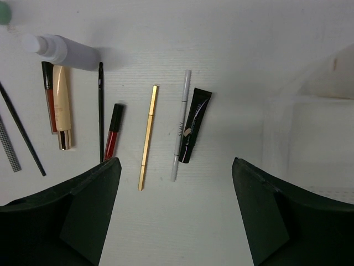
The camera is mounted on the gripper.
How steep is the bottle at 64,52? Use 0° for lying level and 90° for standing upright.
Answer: 85 degrees.
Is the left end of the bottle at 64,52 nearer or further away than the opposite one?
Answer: Nearer.
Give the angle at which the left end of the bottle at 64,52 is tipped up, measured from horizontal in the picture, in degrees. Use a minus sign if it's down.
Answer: 15
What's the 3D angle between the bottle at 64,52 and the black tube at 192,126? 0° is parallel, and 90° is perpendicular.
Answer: 89 degrees.
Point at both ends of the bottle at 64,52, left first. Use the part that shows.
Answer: 22,41 and 99,61
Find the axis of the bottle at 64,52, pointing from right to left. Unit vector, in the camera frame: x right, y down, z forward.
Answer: (-0.22, 0.16, -0.96)
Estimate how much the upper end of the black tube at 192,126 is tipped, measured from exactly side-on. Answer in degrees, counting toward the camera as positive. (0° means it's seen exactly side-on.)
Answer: 9
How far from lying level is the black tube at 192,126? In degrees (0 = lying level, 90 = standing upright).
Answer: 2 degrees.
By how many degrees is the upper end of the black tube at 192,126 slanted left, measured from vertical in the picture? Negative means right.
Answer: -15
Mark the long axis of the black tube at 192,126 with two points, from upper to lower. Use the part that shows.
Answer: 202,89 and 183,162
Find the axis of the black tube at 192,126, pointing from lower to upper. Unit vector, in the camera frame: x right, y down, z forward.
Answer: (0.24, -0.95, -0.19)
